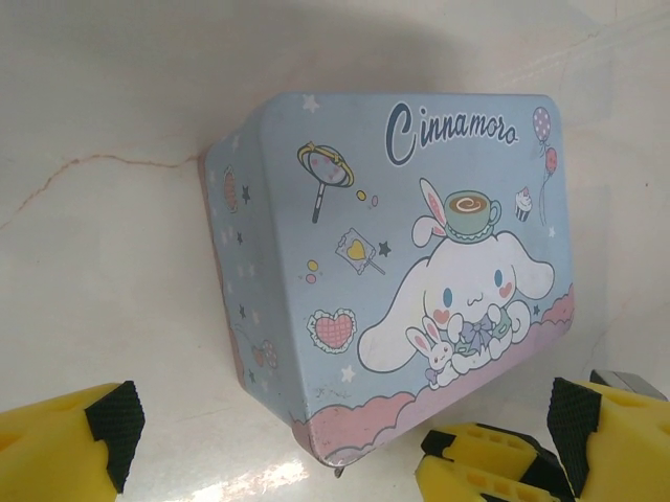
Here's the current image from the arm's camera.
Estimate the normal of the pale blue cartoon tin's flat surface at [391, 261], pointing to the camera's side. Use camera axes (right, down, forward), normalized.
x=0.54, y=0.01, z=-0.84

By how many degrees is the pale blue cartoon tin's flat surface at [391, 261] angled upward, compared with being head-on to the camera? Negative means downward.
-2

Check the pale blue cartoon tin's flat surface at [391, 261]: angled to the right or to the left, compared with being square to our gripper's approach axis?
right

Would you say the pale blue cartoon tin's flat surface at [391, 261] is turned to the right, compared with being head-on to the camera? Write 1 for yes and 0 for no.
1

